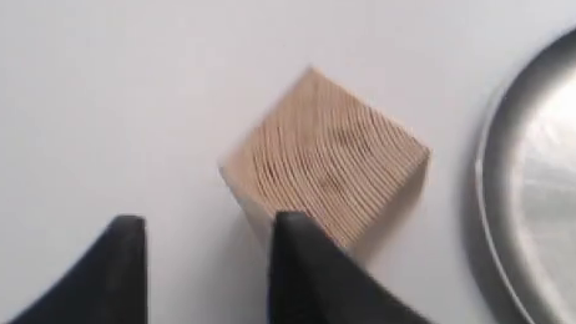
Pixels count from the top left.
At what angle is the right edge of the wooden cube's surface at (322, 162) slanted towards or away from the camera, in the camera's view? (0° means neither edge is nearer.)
towards by 2°
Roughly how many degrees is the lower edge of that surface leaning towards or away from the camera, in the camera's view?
towards by 20°
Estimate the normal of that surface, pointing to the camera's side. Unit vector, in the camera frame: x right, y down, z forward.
(-0.09, -0.34, -0.94)
